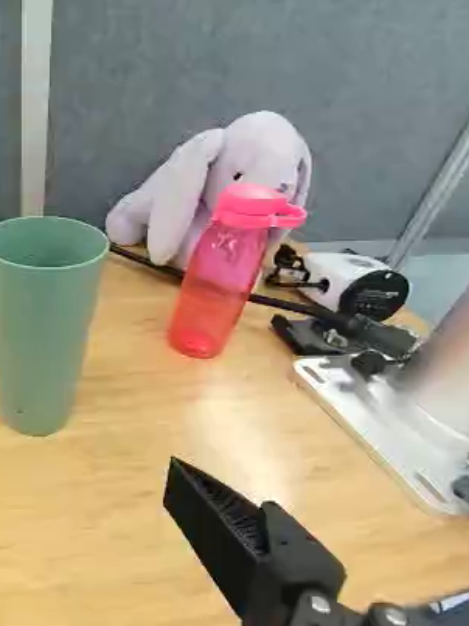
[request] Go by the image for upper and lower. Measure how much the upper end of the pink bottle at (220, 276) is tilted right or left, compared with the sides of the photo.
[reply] Right by 24°
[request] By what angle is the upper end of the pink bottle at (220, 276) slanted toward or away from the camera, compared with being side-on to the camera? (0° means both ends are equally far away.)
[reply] Toward the camera by 20°
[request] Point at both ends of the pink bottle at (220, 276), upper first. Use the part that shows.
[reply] (260, 185) and (185, 354)
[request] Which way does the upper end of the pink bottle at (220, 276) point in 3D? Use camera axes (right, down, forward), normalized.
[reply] (0.35, -0.85, -0.39)
